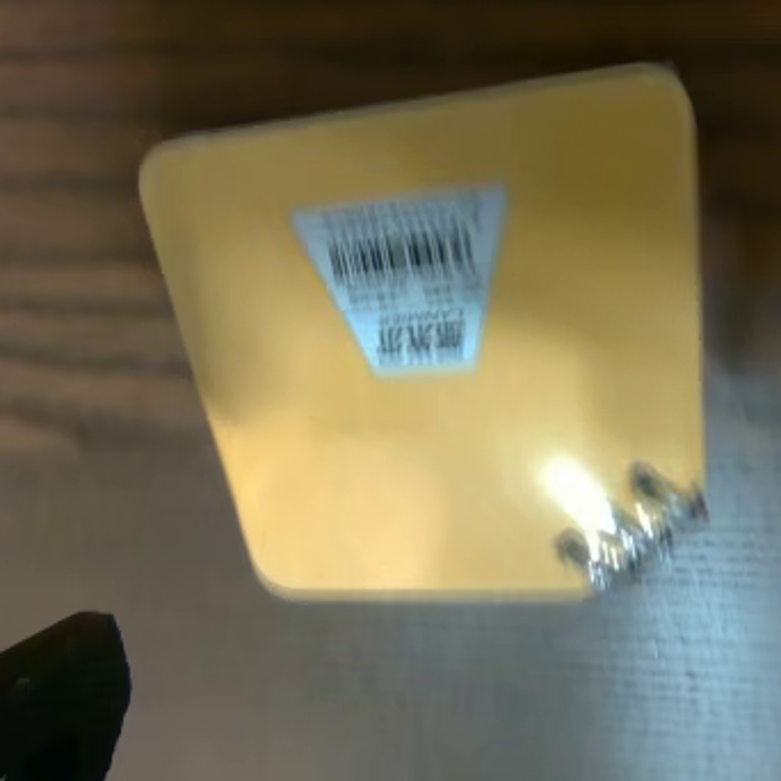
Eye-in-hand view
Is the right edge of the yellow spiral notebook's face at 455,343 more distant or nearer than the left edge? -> nearer
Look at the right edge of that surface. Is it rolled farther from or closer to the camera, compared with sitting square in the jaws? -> closer to the camera
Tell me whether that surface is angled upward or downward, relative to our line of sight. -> downward
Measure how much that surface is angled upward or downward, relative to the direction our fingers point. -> upward by 2°
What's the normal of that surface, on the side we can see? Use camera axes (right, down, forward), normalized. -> [-0.26, 0.39, -0.88]
